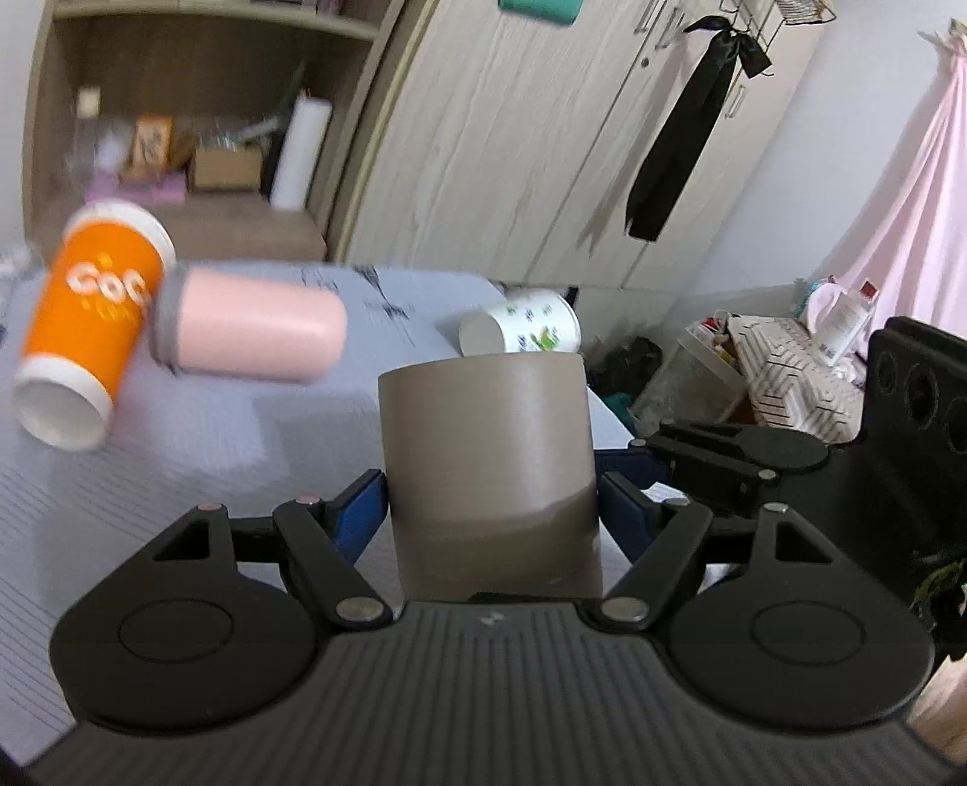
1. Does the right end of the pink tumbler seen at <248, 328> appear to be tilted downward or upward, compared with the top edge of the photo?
Downward
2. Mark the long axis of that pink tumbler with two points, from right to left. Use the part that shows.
<344, 345> and <154, 312>
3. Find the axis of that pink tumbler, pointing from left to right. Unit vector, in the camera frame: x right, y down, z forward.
x=0.80, y=0.11, z=0.60
